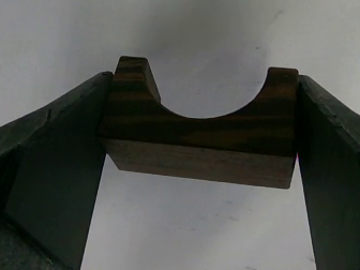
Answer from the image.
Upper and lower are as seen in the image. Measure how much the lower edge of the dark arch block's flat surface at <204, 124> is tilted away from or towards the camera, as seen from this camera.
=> 23° towards.
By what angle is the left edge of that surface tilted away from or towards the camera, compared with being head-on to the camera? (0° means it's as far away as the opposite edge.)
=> 6° away.
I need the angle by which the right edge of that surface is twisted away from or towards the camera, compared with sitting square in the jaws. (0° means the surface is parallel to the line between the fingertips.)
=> 4° towards.
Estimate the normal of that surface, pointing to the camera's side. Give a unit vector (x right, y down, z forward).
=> [-0.15, -0.37, -0.92]
